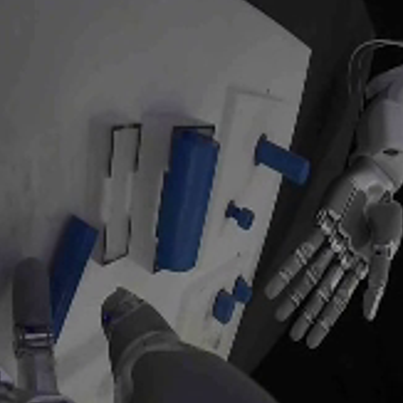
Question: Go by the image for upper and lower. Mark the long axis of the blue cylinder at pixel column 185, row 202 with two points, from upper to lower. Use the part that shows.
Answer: column 196, row 130 and column 173, row 273

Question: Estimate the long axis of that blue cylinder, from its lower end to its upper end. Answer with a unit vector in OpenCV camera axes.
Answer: x=0.21, y=-0.92, z=-0.34

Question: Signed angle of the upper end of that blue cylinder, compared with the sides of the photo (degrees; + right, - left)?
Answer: 9

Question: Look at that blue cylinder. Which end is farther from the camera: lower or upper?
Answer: lower

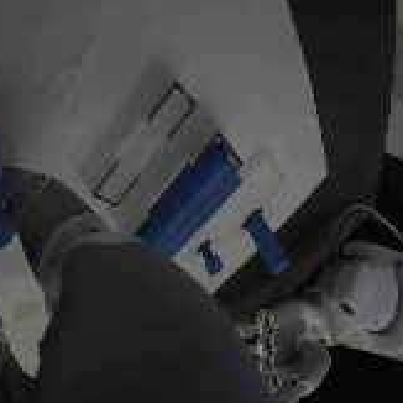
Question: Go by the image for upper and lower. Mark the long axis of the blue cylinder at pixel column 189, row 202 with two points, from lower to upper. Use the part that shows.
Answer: column 145, row 248 and column 233, row 156

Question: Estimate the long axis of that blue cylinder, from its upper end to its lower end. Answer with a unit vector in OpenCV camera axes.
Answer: x=-0.77, y=0.63, z=0.14

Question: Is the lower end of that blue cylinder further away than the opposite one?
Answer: yes

